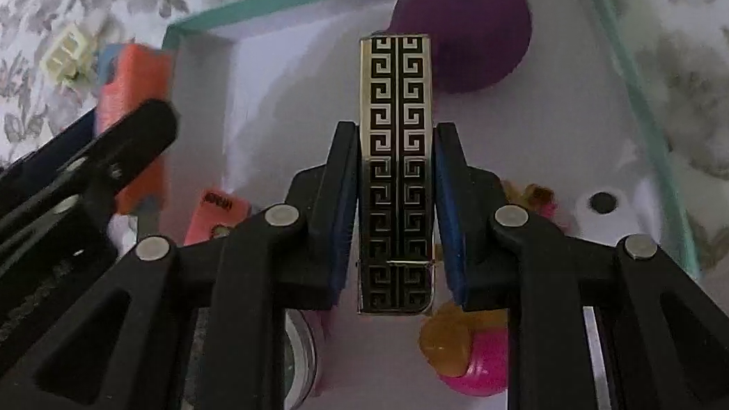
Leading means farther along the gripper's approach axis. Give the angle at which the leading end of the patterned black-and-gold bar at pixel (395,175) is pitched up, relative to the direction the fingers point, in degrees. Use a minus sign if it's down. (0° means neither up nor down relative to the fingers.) 53
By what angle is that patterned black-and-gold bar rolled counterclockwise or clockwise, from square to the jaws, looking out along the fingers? Clockwise by 1°
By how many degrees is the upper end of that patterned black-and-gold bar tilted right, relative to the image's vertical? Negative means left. 1
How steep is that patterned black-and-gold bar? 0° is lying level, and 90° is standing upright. 11°
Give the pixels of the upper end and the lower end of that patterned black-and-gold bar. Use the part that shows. (397,35) and (393,313)
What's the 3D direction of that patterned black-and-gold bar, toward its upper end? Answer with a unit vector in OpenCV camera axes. x=0.02, y=-1.00, z=-0.05
